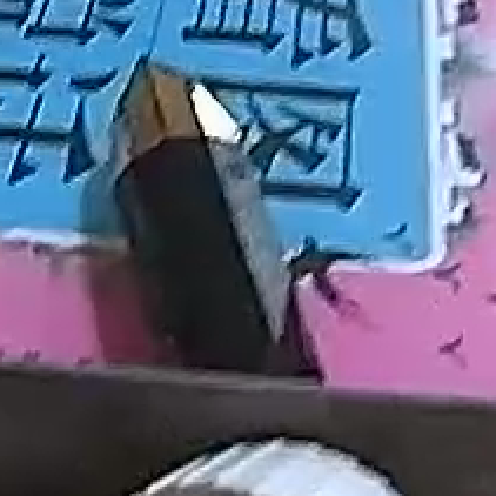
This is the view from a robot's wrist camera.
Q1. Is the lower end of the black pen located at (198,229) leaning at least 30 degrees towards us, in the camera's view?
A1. Yes

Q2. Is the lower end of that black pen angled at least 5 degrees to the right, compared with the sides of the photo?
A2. Yes

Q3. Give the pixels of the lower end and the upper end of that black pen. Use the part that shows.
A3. (245,395) and (147,64)

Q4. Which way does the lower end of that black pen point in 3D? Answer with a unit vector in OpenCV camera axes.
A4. (0.22, 0.68, -0.70)

